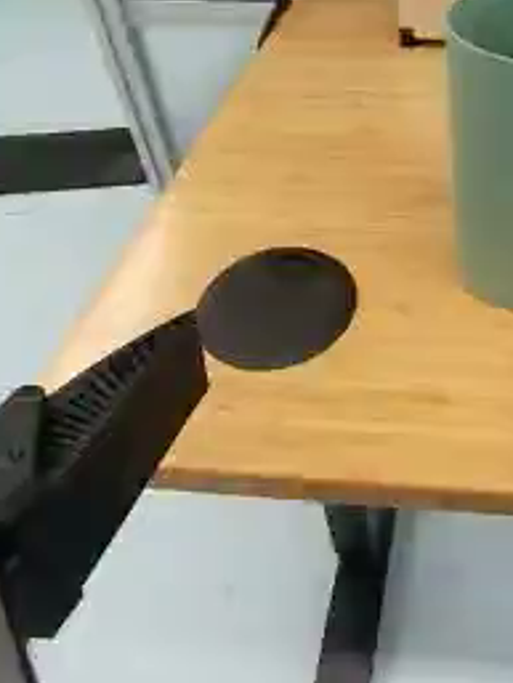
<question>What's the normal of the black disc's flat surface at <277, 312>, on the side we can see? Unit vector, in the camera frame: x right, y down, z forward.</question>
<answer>x=-0.21, y=-0.62, z=-0.76</answer>
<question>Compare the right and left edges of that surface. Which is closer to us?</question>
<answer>right</answer>
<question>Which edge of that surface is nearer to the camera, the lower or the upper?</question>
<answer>lower</answer>
